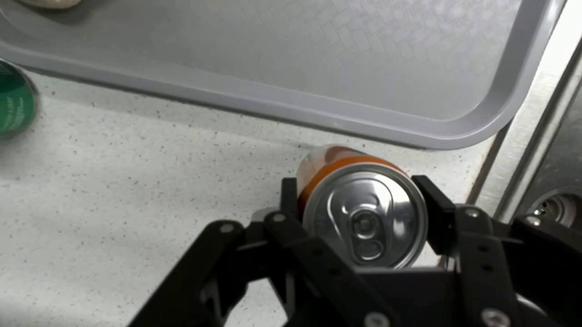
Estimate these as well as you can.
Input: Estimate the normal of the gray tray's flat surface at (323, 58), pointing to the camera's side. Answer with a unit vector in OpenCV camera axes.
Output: x=0.01, y=0.29, z=-0.96
